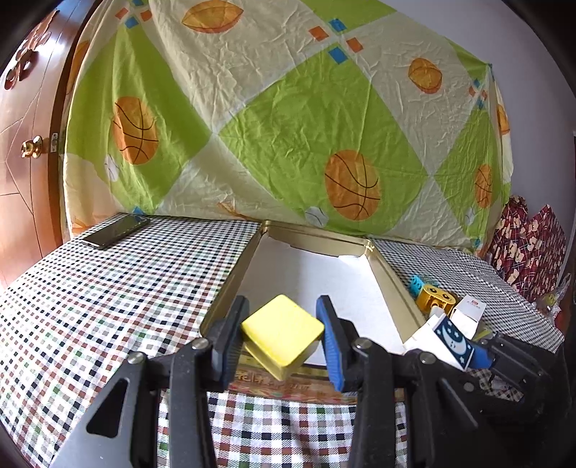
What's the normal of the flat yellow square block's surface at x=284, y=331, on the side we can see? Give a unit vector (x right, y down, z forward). (0.01, -0.79, -0.61)
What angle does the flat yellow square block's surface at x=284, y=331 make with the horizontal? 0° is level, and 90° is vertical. 20 deg
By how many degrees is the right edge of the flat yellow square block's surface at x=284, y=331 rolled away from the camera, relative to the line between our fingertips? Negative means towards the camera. -1
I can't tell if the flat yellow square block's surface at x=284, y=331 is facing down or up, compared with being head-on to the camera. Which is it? up
